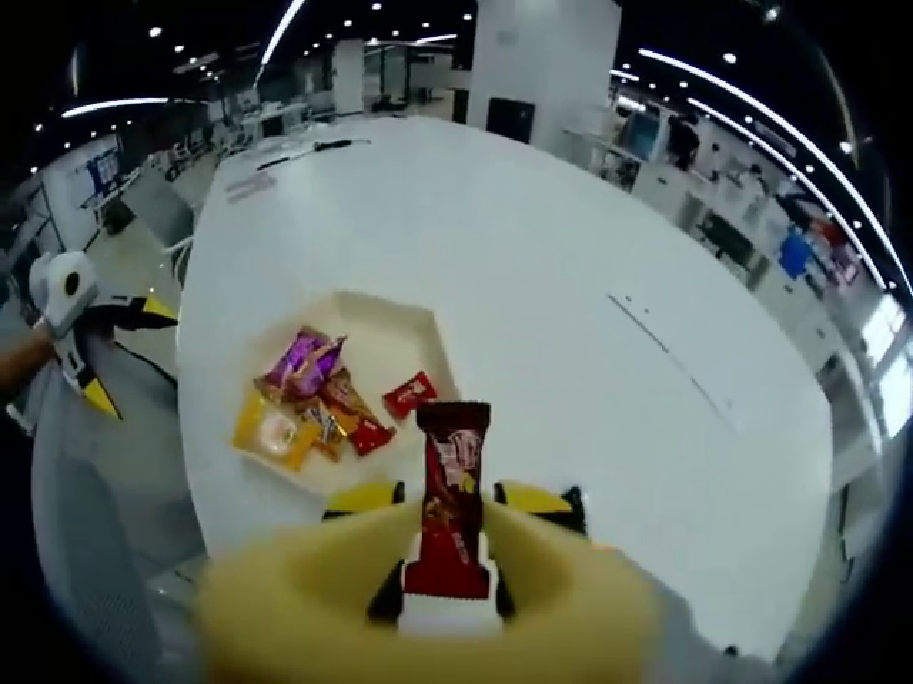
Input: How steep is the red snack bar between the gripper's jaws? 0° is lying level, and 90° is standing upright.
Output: 5 deg
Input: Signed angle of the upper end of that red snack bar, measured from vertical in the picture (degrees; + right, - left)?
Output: 3
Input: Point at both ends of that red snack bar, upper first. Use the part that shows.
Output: [457, 402] and [447, 598]
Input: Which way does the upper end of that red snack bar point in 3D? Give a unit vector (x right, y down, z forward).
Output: [0.04, -0.83, 0.56]
